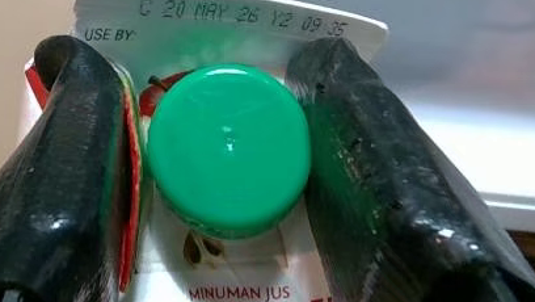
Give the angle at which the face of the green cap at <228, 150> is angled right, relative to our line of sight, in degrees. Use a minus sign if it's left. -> 7
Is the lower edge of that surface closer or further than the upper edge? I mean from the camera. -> closer
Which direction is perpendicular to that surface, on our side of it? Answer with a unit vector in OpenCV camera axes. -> [0.18, -0.20, -0.96]
